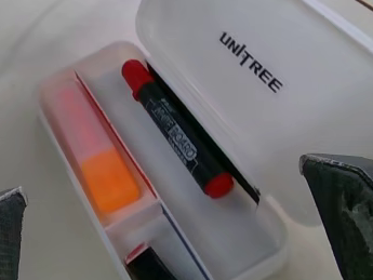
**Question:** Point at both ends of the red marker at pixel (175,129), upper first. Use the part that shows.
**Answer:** (126,62) and (224,195)

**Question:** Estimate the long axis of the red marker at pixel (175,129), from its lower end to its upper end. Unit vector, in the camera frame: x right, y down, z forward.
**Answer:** [-0.51, -0.69, 0.52]

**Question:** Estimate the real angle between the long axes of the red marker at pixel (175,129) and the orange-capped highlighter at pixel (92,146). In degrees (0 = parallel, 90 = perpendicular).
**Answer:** 3°

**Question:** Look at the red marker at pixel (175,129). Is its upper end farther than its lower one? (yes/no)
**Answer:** yes

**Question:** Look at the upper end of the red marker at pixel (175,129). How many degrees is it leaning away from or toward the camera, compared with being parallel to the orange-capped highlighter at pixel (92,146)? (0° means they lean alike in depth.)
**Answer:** 3° toward the camera

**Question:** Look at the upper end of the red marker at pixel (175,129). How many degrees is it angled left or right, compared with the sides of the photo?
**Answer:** 36° left

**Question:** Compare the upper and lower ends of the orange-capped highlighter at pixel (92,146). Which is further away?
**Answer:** the upper end

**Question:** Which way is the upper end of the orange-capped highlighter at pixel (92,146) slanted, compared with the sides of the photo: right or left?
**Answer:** left

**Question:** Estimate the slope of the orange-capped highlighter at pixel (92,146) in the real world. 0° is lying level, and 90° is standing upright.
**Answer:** 3°

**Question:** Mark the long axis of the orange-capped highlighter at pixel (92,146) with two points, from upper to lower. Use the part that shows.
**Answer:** (59,84) and (123,206)

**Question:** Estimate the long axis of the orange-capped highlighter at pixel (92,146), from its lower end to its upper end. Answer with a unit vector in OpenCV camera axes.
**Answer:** [-0.48, -0.68, 0.56]

